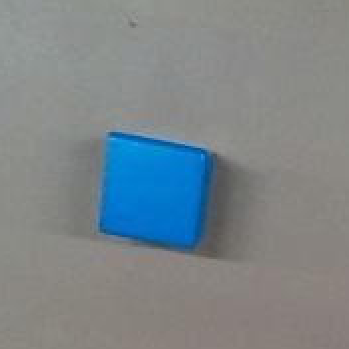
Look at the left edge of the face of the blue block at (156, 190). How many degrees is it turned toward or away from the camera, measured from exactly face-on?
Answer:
Away from the camera by 8°
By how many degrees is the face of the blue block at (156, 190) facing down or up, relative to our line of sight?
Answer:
Down by 2°
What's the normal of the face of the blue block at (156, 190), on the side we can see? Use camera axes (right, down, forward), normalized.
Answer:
(-0.11, 0.01, -0.99)
